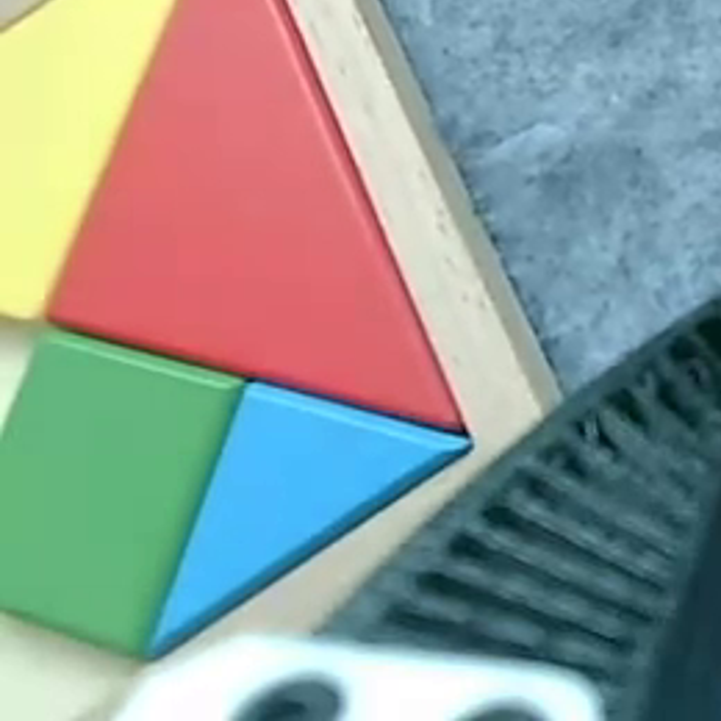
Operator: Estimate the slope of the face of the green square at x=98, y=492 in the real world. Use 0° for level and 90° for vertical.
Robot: 1 degree
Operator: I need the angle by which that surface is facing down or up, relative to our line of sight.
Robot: up by 6 degrees
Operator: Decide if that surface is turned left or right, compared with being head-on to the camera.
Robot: left
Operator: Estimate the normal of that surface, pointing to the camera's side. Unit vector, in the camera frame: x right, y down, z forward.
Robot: [-0.58, -0.13, -0.80]
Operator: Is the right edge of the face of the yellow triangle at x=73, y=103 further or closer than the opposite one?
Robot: closer
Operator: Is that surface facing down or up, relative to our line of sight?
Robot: up
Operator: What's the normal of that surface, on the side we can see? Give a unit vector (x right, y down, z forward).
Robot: [-0.59, -0.15, -0.79]
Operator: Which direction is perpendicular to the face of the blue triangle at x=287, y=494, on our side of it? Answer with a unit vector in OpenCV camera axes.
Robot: [-0.57, -0.12, -0.81]
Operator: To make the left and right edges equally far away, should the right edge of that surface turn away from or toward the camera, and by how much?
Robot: turn it away from the camera by 37 degrees
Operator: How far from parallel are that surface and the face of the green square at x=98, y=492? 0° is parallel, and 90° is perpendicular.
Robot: 1 degree
